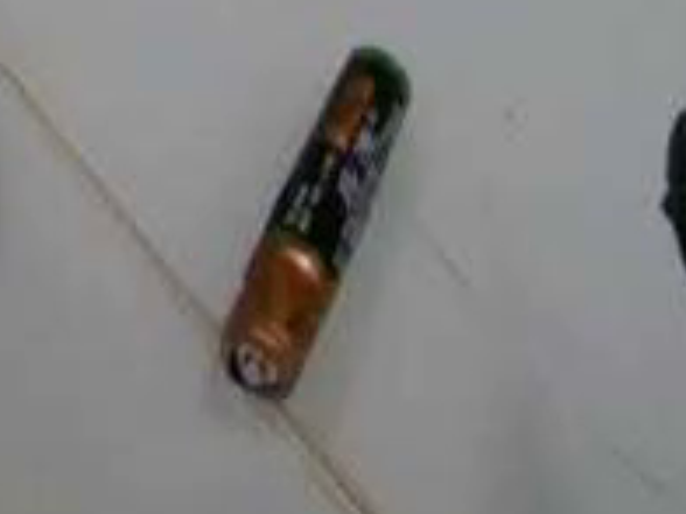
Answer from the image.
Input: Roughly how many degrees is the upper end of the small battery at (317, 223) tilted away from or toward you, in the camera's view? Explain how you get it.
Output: Ends: upper (389, 55); lower (245, 389)
Axis, lower to upper (right, down, forward): x=0.39, y=-0.71, z=0.59
Result: 37 degrees away from me
